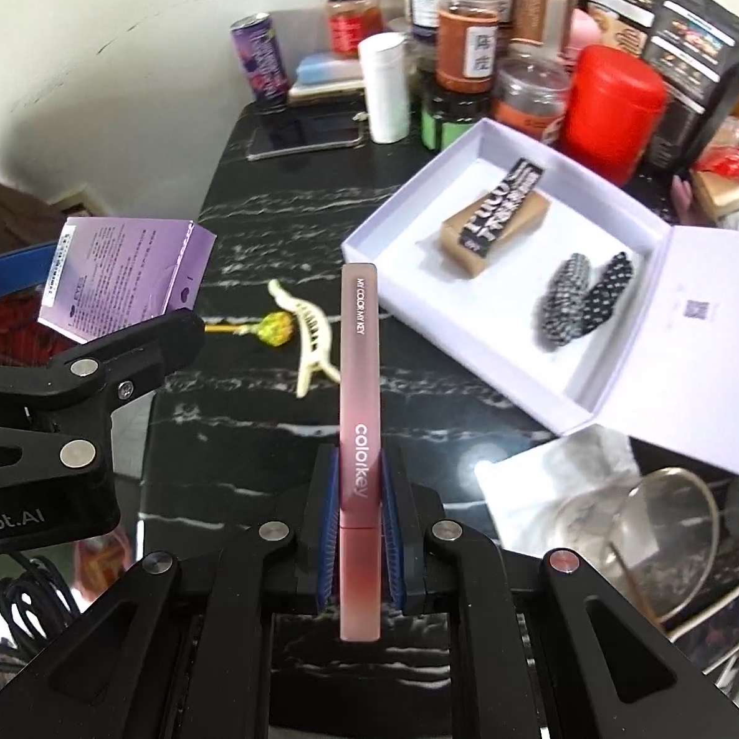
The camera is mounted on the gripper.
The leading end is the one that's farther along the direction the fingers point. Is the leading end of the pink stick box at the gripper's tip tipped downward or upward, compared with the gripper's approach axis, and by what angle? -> 59° up
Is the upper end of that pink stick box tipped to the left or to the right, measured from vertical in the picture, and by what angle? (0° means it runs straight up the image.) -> 0°
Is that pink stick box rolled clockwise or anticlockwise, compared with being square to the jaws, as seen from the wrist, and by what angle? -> 0°
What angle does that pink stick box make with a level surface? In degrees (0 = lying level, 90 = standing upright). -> 5°
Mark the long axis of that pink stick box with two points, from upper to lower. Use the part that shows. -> (359, 263) and (360, 642)
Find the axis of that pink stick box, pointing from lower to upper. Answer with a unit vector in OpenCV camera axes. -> (-0.01, -0.97, 0.24)
